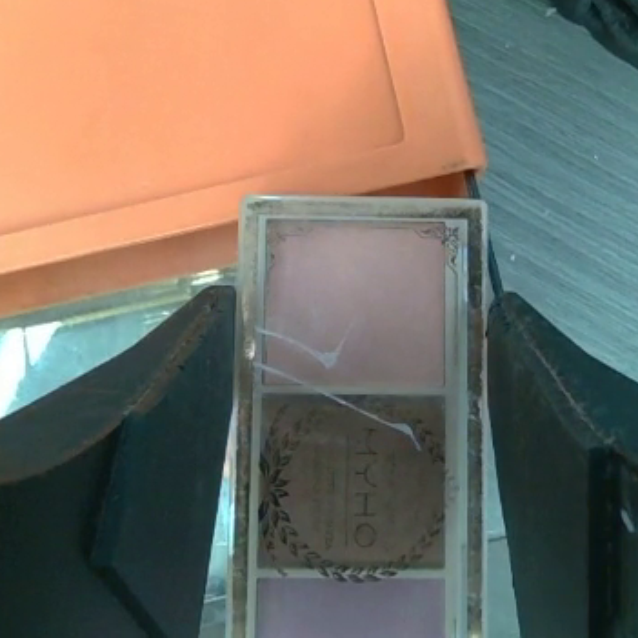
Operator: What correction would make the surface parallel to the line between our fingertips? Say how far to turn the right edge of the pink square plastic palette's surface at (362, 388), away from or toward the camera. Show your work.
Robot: Normal (right, down, forward): x=0.04, y=0.15, z=-0.99
Line between the fingertips: x=1.00, y=0.00, z=-0.07
Result: turn it toward the camera by 6°
